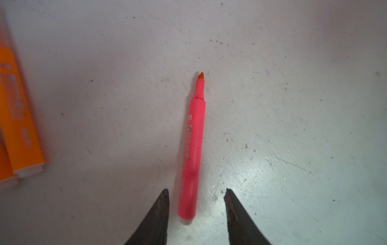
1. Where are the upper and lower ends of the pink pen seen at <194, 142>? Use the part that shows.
<202, 72> and <185, 224>
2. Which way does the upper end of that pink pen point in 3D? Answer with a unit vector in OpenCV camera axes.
x=0.12, y=-0.99, z=0.10
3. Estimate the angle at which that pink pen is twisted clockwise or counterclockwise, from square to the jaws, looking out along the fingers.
8 degrees CW
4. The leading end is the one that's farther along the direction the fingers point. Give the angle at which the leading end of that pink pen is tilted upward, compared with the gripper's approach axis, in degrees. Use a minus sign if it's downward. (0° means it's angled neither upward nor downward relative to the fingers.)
57
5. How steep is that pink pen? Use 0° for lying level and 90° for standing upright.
1 degree
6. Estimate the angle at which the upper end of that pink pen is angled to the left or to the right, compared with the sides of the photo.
6 degrees right
